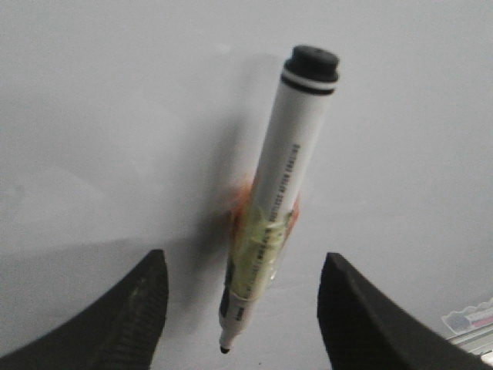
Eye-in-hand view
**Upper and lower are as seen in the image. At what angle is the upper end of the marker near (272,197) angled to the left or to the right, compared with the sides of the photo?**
18° to the right

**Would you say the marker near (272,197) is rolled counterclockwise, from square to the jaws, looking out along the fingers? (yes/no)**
No

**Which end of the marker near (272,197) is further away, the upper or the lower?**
The lower end

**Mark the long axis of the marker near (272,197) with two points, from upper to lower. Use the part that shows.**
(320,48) and (223,353)

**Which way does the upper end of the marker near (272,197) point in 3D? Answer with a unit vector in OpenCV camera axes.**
(0.23, -0.83, -0.52)

